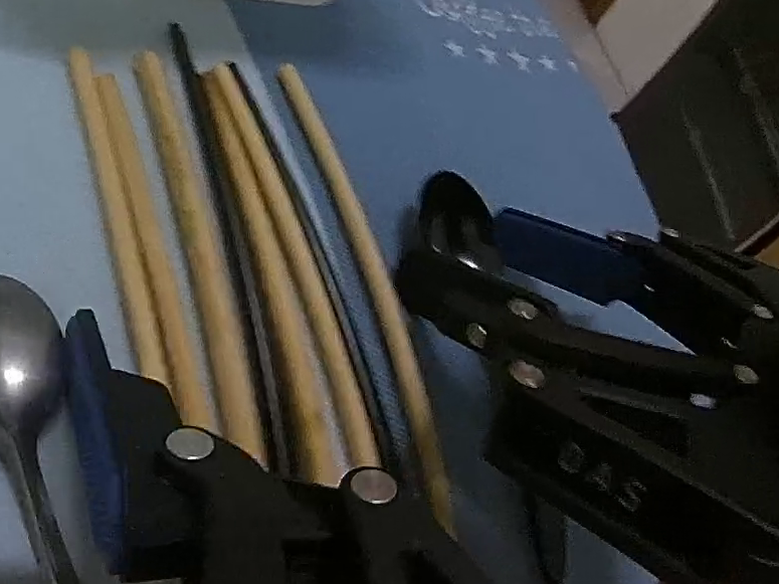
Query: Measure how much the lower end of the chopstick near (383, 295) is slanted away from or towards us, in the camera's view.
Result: towards by 10 degrees
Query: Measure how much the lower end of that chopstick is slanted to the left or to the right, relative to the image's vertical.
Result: right by 19 degrees
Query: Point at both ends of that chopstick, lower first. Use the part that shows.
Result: (446, 534) and (283, 65)
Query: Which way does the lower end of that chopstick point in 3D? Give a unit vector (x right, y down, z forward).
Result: (0.37, 0.92, -0.14)
